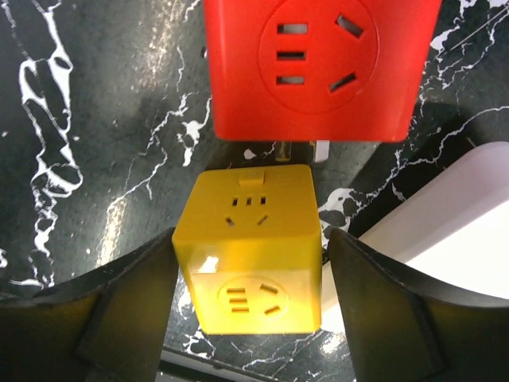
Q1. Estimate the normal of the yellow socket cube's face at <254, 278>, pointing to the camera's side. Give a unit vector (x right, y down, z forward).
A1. [-0.09, 0.49, -0.87]

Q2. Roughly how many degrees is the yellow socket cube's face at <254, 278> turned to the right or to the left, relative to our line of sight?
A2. 7 degrees to the left

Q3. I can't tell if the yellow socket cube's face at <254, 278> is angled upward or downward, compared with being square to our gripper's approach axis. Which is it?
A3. upward

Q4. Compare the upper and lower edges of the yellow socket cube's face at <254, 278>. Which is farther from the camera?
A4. the lower edge

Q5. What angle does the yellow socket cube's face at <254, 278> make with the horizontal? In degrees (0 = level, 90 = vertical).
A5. 3 degrees

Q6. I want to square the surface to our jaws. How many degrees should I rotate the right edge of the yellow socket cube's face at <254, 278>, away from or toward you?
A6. turn it 5 degrees away from me

